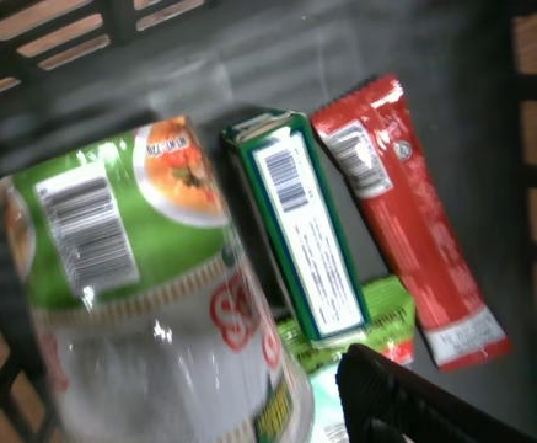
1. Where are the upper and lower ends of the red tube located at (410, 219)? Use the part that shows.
(352, 92) and (477, 366)
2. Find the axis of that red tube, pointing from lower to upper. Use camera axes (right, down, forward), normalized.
(-0.44, -0.79, -0.43)
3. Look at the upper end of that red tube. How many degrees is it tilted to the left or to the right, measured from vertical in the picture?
left by 24°
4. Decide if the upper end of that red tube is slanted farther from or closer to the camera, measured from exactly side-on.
closer
